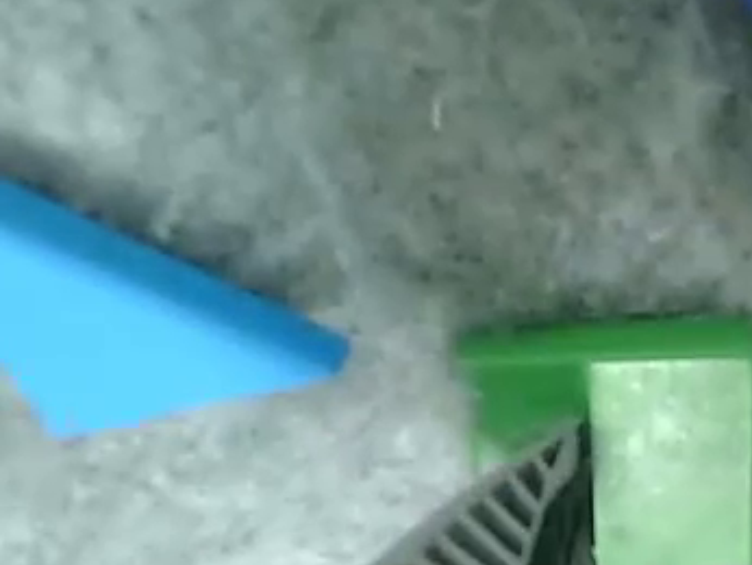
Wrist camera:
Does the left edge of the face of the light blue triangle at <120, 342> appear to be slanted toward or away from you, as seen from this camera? away
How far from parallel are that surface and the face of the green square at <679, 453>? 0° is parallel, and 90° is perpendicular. 3°
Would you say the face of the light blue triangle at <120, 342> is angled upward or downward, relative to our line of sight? down
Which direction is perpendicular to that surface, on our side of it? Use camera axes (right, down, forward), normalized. [-0.23, 0.53, -0.82]
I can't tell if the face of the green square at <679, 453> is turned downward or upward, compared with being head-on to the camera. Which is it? down
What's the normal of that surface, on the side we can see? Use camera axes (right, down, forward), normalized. [-0.25, 0.48, -0.84]
